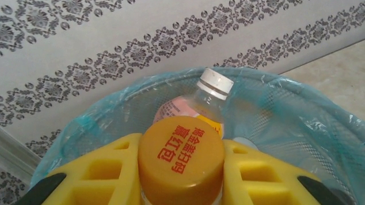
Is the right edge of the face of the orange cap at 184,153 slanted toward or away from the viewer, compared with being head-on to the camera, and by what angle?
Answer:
3 degrees away
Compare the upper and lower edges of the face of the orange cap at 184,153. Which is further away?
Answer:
upper
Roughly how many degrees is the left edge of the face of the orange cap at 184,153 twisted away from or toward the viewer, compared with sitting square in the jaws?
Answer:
2 degrees toward
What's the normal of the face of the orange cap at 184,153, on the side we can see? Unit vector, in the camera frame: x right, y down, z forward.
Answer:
x=0.04, y=-0.73, z=-0.69
